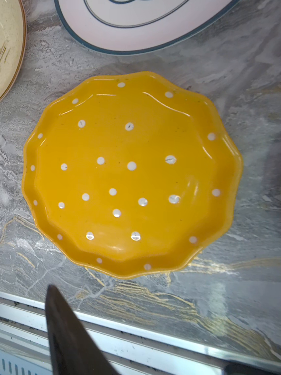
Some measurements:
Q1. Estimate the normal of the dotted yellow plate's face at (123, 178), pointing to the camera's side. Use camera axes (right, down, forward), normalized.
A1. [0.01, 0.13, -0.99]

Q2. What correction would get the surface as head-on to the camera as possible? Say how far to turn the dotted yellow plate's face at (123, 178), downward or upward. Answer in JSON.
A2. {"turn": "up", "degrees": 6}

